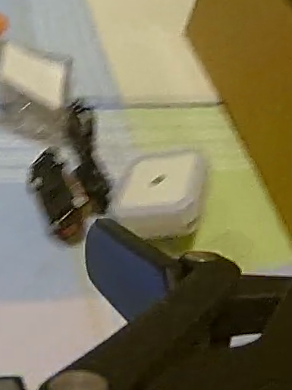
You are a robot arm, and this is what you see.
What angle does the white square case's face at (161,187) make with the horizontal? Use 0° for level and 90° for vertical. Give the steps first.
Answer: Normal (right, down, forward): [-0.33, -0.70, -0.63]
Up: [0.35, -0.58, -0.73]
Result: 41 degrees
